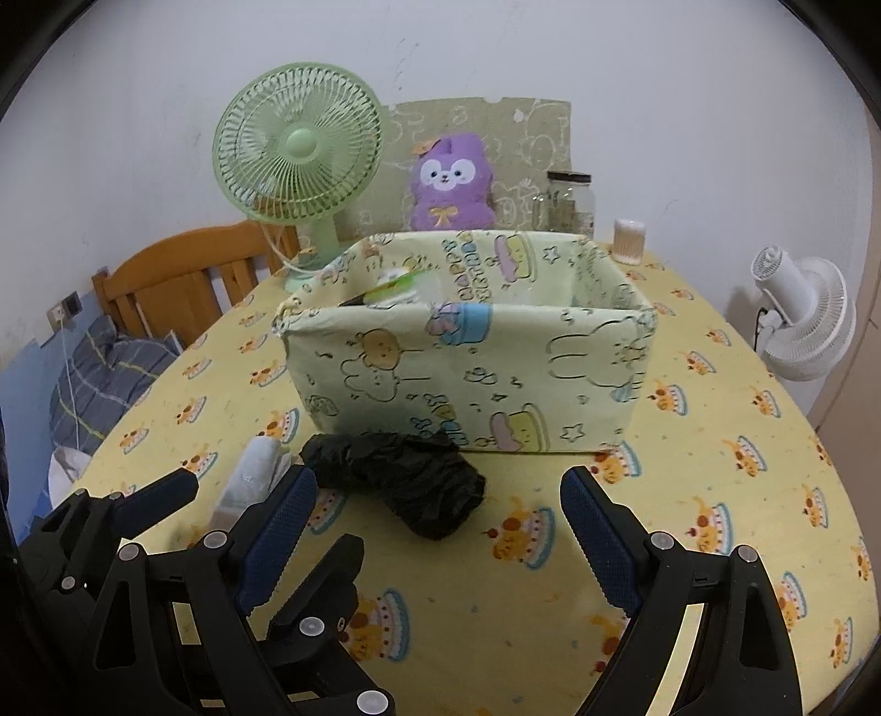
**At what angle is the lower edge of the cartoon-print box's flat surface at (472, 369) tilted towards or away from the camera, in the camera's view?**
away from the camera by 37°

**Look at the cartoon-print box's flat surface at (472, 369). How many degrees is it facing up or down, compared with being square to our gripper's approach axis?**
down by 24°

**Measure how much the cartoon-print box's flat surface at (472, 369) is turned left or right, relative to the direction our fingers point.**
left by 8°

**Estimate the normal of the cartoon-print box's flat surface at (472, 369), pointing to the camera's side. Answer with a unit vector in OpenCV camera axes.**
[-0.12, 0.57, -0.81]

